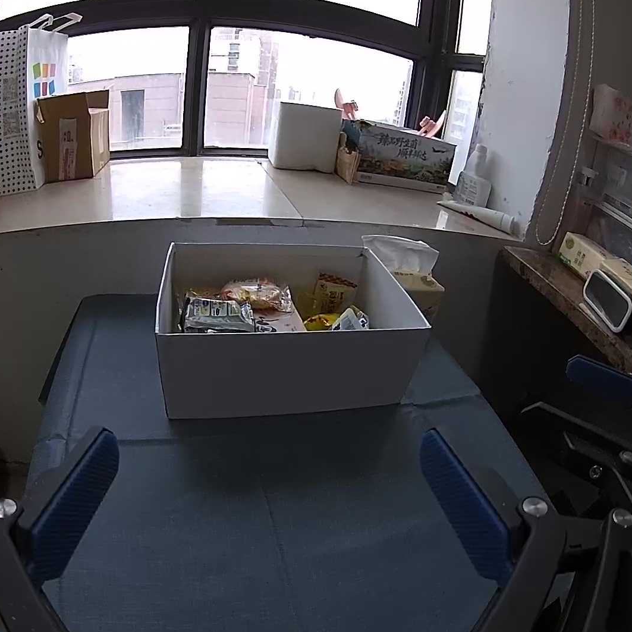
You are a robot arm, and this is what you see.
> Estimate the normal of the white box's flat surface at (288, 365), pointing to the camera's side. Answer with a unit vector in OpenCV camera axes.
x=0.25, y=0.57, z=-0.78
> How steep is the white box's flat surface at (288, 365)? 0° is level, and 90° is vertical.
90 degrees.
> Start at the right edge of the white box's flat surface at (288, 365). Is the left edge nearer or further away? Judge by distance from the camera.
Nearer.
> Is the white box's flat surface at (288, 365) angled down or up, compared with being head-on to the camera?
Down.
